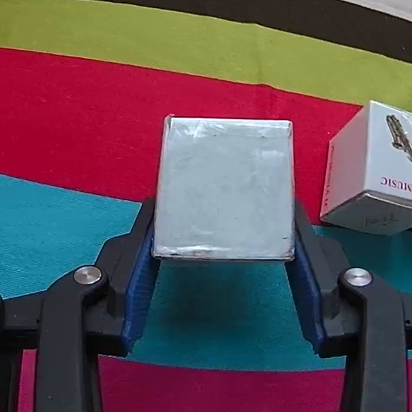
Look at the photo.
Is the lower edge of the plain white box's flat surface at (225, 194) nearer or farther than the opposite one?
nearer
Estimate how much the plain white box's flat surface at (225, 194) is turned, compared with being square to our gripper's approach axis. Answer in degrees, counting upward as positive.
41
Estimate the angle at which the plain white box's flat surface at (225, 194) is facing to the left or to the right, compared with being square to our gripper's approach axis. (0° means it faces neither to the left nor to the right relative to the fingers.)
1° to the left
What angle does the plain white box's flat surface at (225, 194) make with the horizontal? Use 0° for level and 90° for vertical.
11°
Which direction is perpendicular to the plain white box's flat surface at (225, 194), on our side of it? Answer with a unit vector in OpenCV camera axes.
x=-0.04, y=-0.19, z=-0.98
